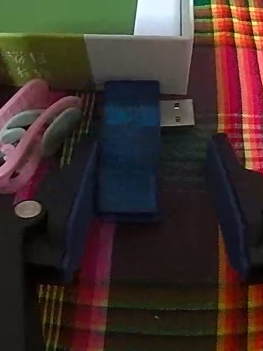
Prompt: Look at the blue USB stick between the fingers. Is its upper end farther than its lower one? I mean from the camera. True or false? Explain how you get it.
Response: Ends: upper (134, 79); lower (124, 222)
Axis, lower to upper (right, down, forward): [0.06, -0.94, 0.33]
Result: True

